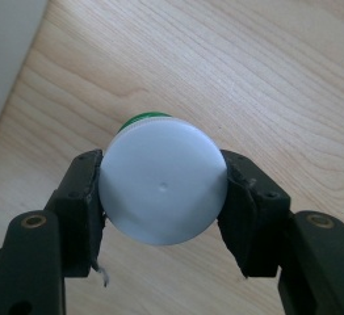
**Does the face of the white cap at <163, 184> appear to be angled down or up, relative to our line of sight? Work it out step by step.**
Normal (right, down, forward): [0.10, 0.12, -0.99]
Result: Down

